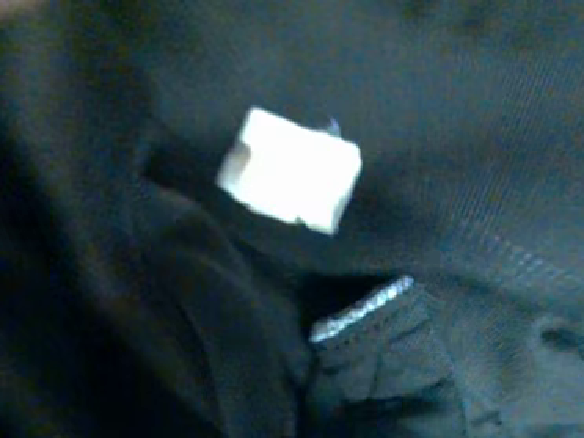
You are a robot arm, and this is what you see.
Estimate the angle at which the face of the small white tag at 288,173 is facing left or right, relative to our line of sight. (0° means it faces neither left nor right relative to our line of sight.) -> Left by 1°.
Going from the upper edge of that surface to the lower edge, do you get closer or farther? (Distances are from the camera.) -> Closer.
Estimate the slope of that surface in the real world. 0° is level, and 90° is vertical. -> 14°.
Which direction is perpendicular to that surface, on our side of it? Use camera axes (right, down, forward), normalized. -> x=-0.01, y=-0.36, z=-0.93
